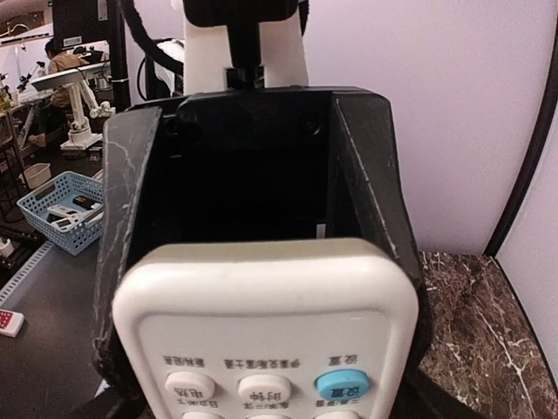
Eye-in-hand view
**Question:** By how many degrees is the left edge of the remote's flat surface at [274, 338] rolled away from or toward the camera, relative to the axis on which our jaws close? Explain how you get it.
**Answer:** Normal (right, down, forward): [0.04, 0.30, -0.95]
Line between the fingertips: [1.00, -0.01, 0.02]
Result: 1° toward.

